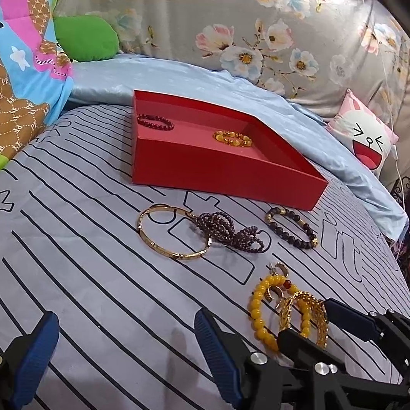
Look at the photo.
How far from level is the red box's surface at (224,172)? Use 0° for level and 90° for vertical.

88 degrees

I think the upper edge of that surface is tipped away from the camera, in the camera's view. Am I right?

No

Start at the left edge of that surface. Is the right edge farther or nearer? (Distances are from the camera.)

Farther

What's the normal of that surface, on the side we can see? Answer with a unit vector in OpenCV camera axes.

[0.21, 0.66, -0.72]

